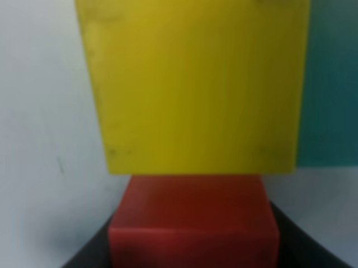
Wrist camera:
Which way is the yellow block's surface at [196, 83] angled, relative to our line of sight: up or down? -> Down.
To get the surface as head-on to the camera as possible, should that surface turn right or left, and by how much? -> Turn it right by 2°.
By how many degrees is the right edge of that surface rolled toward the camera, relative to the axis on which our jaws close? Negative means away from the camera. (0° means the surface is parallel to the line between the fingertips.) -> 6
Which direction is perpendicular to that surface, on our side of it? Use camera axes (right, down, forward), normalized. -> (-0.08, 0.36, -0.93)
